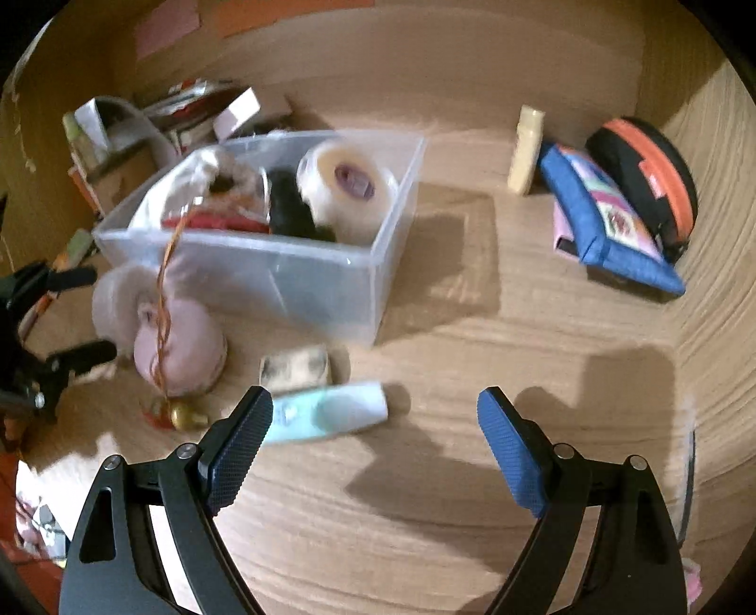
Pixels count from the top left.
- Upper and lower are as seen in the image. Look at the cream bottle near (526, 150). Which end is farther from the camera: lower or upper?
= the lower end
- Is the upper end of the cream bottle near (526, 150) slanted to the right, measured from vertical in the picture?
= yes
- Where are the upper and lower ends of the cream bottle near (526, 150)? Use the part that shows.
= (533, 107) and (517, 194)
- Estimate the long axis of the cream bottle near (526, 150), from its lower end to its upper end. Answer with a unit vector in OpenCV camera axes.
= [-0.07, -0.61, -0.79]
